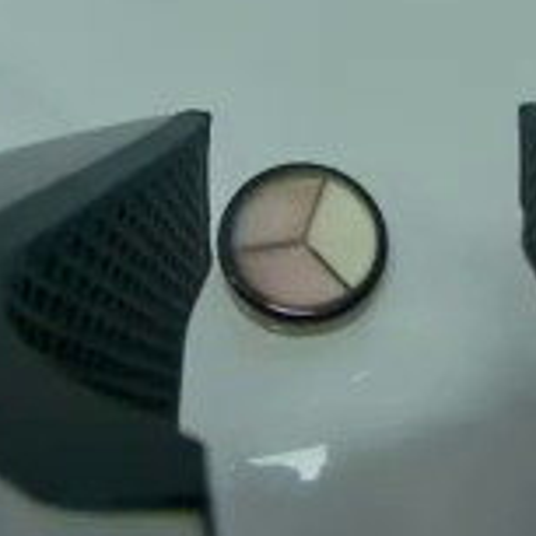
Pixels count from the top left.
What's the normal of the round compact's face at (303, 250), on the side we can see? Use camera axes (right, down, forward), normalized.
x=0.01, y=-0.31, z=-0.95
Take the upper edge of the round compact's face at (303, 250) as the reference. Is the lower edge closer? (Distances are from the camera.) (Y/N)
Y
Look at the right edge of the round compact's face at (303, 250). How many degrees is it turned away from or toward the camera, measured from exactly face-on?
away by 4 degrees
